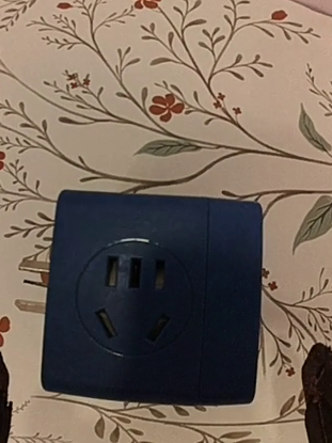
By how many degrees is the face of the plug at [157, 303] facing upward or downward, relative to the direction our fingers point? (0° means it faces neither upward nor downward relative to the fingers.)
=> Upward by 41 deg.
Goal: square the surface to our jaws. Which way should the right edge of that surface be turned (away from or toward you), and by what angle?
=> Turn it away from me by 1 deg.
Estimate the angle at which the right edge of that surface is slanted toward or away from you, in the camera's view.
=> Toward me by 1 deg.
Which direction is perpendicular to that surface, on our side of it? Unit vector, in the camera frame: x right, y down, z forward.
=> x=0.00, y=-0.19, z=-0.98
